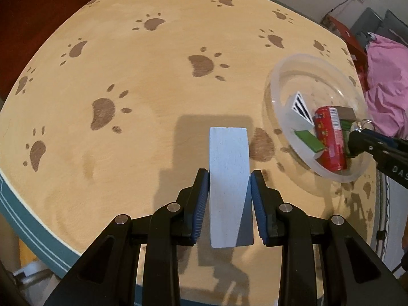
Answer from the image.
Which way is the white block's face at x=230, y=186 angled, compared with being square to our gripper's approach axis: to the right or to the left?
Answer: right
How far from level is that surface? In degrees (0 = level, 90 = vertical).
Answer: 5°
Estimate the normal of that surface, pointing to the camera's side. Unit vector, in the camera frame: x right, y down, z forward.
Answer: x=0.02, y=-0.29, z=-0.96
